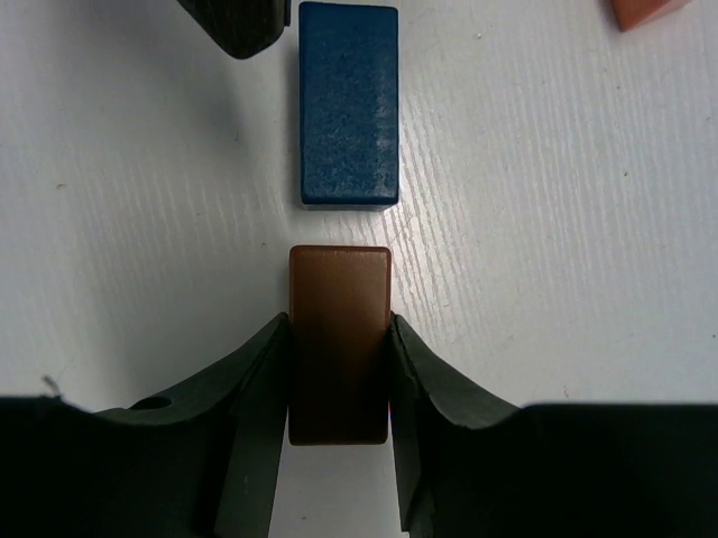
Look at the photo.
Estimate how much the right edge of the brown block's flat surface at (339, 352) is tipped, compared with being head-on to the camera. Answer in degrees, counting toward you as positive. -2
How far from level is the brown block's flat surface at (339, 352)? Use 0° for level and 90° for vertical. 2°
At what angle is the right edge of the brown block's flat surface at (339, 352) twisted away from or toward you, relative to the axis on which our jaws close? away by 4°
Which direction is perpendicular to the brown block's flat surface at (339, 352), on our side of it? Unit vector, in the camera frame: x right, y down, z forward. (0.07, 0.03, -1.00)
